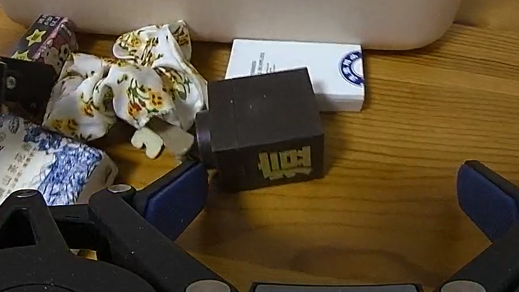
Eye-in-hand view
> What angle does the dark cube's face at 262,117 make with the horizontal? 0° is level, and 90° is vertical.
0°.
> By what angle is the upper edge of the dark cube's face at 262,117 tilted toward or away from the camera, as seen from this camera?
Away by 36°.
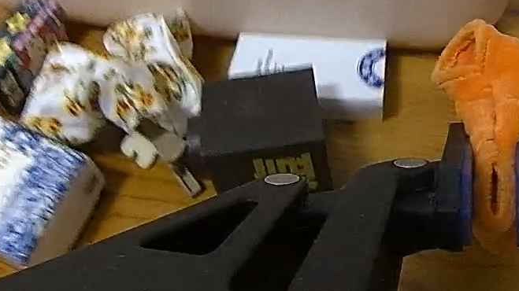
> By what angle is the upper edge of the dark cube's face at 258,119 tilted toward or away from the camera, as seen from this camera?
Away by 40°.
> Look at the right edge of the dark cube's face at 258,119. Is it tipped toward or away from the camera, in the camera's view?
Toward.
